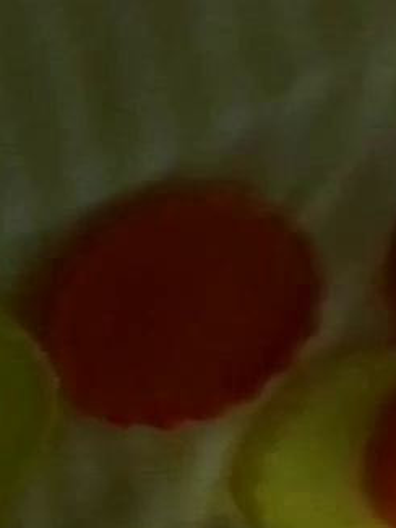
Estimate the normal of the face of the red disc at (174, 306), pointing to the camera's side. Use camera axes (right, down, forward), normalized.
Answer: [0.43, 0.23, -0.87]
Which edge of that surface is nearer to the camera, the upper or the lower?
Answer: Upper.
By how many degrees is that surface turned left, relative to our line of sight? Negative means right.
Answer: -26
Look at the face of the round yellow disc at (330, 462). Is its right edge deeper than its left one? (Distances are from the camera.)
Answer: Yes.
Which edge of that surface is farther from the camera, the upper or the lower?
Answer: Lower.
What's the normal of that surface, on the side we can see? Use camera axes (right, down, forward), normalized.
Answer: [0.40, 0.23, -0.89]
